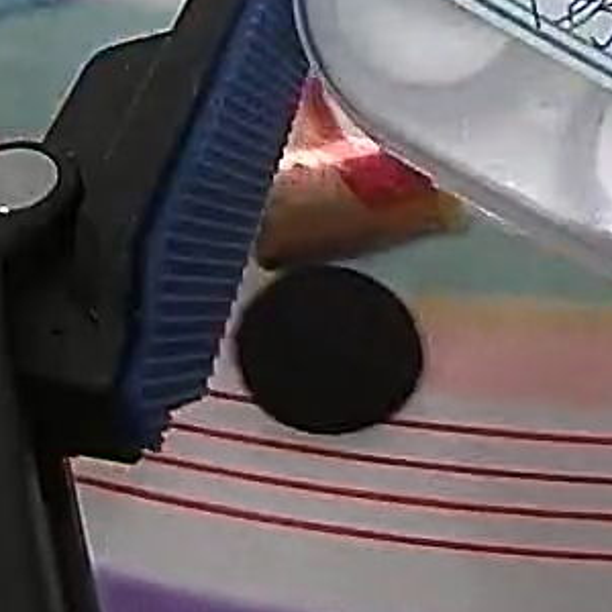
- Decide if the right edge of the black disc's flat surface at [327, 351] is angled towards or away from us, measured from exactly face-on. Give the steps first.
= Normal (right, down, forward): (-0.16, -0.03, -0.99)
Result: towards
